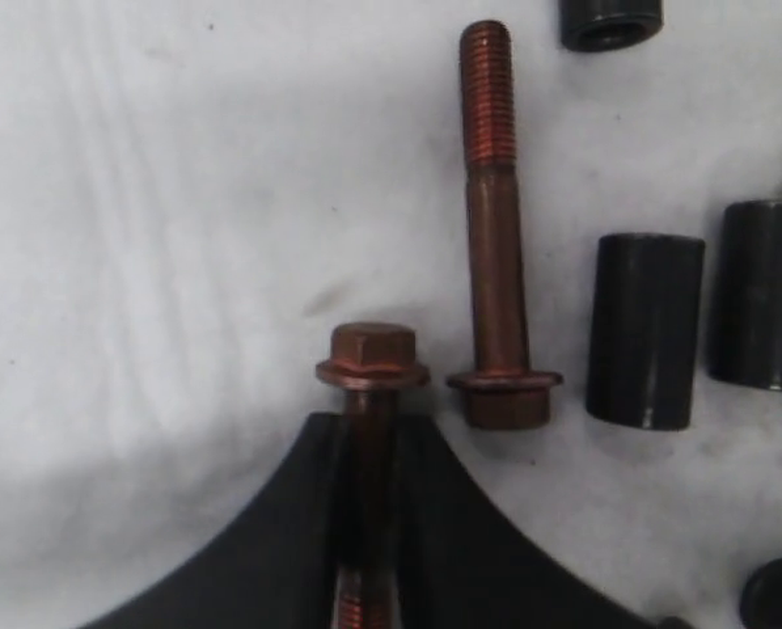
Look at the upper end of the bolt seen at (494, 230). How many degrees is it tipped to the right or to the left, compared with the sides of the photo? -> To the left by 2 degrees.
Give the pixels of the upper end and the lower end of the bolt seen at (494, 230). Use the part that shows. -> (486, 21) and (503, 429)
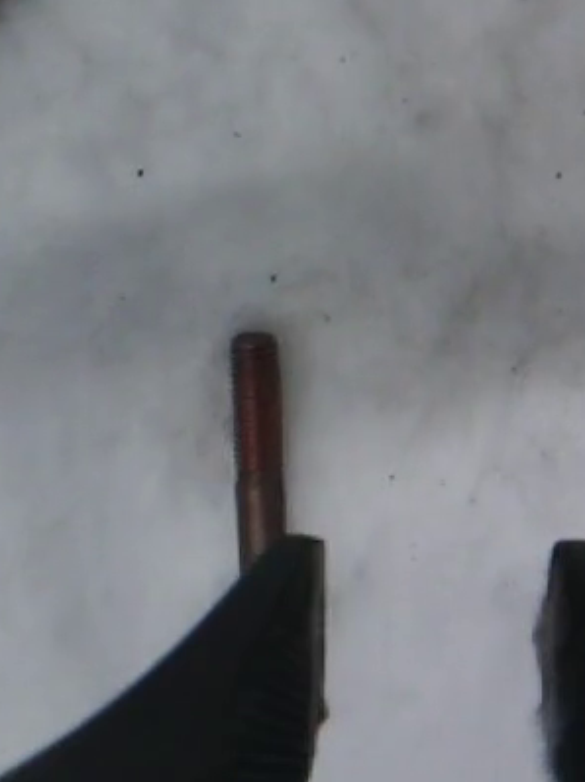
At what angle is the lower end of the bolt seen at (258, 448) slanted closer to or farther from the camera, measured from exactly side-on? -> Farther from the camera by 18 degrees.
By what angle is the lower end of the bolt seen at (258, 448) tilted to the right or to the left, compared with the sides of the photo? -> To the right by 2 degrees.
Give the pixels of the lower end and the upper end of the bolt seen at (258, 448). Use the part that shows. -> (261, 569) and (255, 331)
